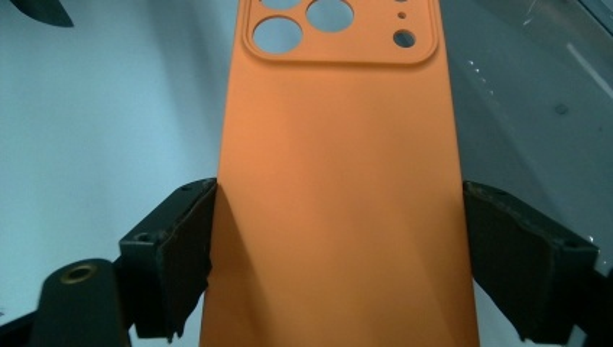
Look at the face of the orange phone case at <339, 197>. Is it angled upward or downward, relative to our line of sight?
up

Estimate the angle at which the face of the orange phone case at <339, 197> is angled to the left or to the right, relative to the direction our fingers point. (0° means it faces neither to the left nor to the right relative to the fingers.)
2 deg left

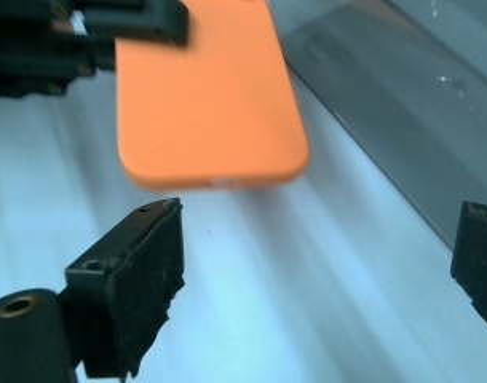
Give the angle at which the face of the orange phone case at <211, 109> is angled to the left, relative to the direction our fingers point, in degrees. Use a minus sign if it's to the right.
-8

